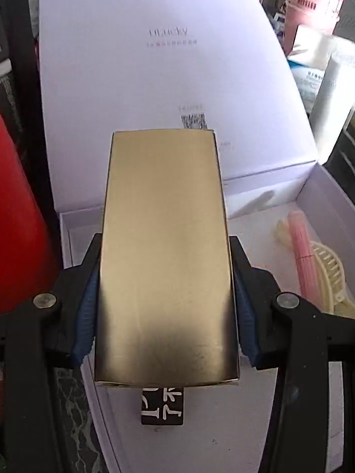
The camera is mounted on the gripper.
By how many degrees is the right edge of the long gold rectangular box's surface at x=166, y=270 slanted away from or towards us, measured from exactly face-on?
0°
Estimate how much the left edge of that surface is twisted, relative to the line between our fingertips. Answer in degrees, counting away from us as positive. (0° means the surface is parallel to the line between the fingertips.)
2
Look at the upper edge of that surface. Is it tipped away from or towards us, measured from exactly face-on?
Away
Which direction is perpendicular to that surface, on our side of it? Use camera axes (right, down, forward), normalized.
(0.03, -0.37, -0.93)
